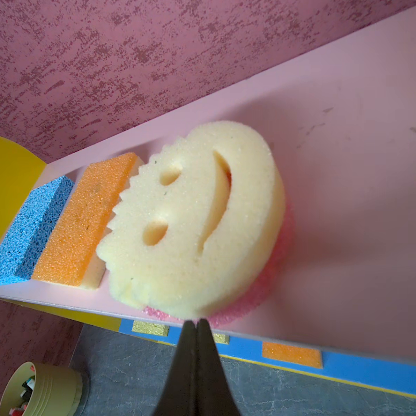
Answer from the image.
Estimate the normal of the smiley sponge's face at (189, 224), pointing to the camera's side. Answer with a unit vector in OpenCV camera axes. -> (-0.45, -0.51, -0.73)
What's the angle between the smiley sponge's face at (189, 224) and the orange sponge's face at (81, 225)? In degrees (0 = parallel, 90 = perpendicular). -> 0 deg
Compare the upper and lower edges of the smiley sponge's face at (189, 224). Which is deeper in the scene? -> Upper
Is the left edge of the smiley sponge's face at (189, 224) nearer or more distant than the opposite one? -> More distant
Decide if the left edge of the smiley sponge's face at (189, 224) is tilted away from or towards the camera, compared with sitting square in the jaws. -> Away
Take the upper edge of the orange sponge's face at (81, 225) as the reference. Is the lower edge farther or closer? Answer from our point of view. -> Closer
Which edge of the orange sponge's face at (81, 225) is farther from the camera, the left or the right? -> Left
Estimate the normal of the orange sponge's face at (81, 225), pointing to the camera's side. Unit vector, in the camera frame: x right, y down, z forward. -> (-0.45, -0.51, -0.73)
